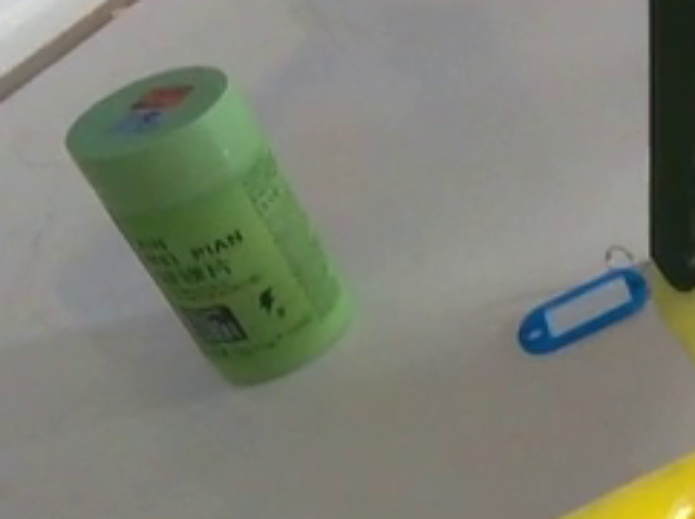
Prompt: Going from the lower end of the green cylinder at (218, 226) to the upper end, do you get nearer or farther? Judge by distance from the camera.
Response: nearer

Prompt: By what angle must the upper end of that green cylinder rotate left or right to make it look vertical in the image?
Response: turn it right by 32 degrees

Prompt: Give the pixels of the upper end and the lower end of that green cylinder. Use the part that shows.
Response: (131, 84) and (304, 364)

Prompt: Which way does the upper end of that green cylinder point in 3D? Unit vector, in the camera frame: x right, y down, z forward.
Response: x=-0.40, y=-0.74, z=-0.54

